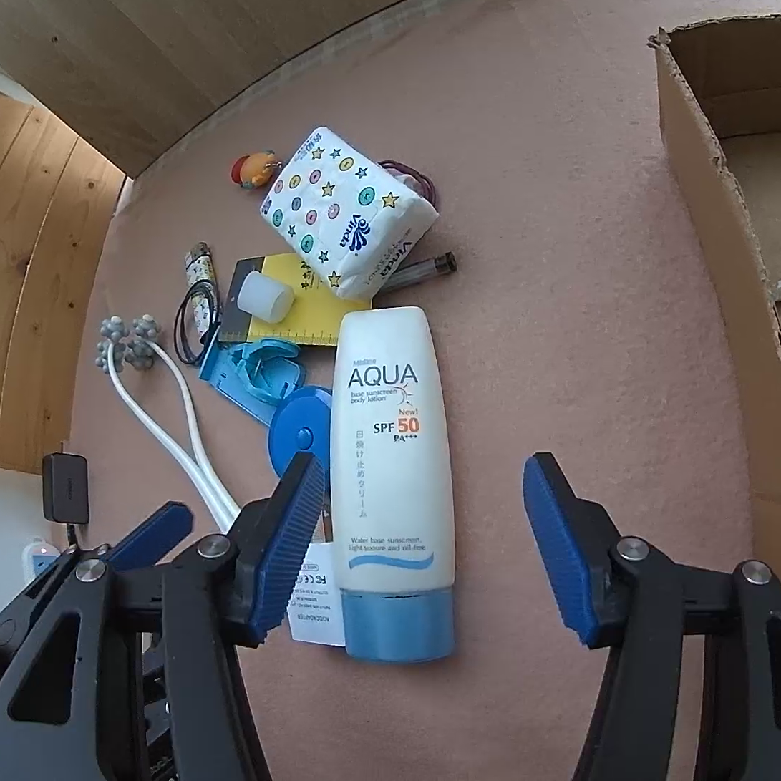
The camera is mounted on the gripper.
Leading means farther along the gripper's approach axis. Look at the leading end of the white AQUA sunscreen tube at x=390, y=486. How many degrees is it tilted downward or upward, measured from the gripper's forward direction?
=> 56° upward.
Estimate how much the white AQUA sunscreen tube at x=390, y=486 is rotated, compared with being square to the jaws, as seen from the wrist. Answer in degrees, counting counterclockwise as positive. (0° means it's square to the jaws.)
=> 2
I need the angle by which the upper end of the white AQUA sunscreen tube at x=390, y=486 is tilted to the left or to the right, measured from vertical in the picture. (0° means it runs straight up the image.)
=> 1° to the left.
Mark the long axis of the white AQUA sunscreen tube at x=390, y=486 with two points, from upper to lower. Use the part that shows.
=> x=388, y=307 and x=396, y=663
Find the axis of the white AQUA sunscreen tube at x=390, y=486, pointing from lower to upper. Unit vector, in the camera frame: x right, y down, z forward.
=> (-0.01, -0.97, 0.24)
